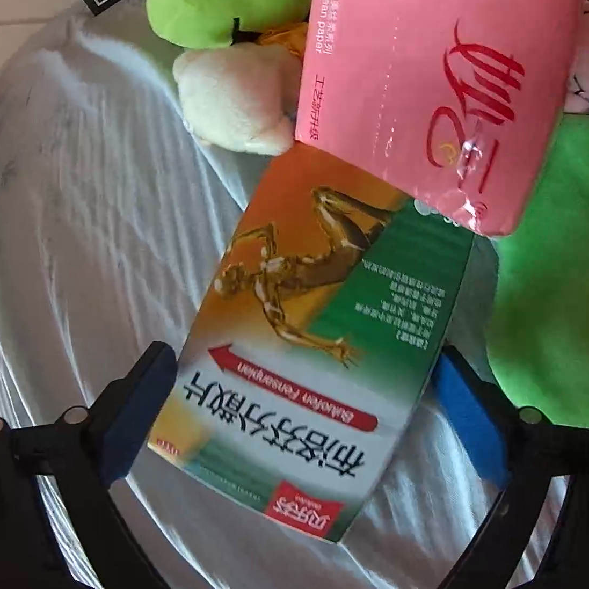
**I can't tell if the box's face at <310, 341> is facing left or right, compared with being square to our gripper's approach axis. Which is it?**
Left.

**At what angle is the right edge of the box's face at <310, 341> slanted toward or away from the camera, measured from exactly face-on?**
Toward by 7°.

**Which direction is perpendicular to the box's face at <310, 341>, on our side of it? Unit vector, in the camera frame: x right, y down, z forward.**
(-0.17, -0.13, -0.98)

